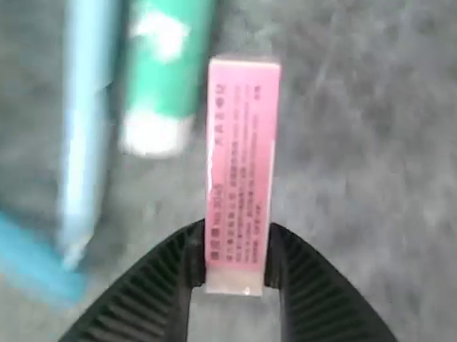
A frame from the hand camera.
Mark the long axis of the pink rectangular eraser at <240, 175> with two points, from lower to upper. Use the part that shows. <234, 294> and <246, 58>
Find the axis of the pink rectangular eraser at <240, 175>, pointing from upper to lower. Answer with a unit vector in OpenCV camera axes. x=-0.04, y=0.92, z=0.40
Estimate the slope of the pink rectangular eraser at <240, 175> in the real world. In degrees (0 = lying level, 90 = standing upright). 1°
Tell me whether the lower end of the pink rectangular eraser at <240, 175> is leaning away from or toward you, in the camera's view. Away
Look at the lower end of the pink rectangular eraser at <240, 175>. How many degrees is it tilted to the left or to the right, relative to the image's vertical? Left by 3°
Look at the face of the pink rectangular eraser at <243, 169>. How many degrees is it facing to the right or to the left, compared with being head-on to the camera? Left by 7°
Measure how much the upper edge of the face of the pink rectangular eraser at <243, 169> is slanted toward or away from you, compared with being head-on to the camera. Toward by 23°
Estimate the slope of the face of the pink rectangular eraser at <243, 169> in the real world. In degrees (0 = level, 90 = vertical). 4°
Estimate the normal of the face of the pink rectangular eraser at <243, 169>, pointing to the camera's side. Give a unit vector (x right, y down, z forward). x=-0.15, y=0.39, z=-0.91
